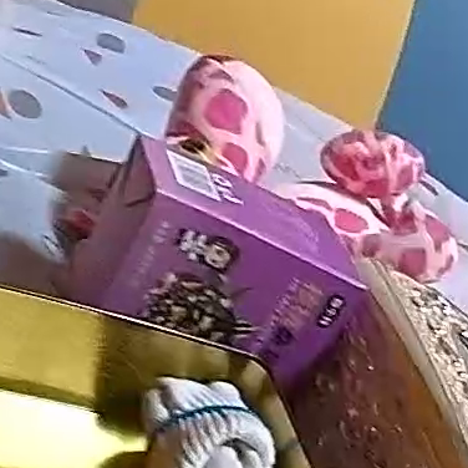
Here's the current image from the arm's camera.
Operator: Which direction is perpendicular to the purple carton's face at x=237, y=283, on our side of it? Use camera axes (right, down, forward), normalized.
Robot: (0.24, 0.45, -0.86)
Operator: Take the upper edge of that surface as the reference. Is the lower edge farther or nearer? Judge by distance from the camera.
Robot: Farther
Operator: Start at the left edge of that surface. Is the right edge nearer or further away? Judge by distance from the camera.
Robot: Further away
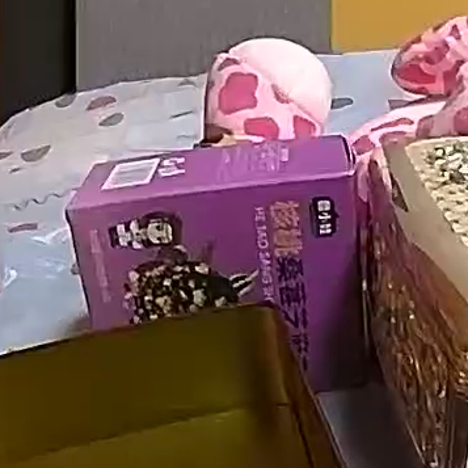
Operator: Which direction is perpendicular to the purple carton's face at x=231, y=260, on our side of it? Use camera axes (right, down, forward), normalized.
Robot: (-0.06, 0.35, -0.93)
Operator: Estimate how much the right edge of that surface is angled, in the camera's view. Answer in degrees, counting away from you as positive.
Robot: -4
